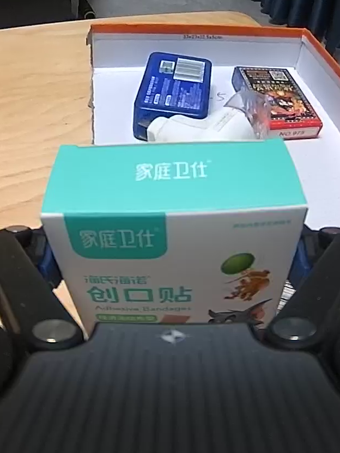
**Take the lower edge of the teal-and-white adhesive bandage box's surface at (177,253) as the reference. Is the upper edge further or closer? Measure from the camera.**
Closer.

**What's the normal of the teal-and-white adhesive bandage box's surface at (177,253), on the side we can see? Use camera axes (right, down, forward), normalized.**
(0.02, 0.73, -0.68)

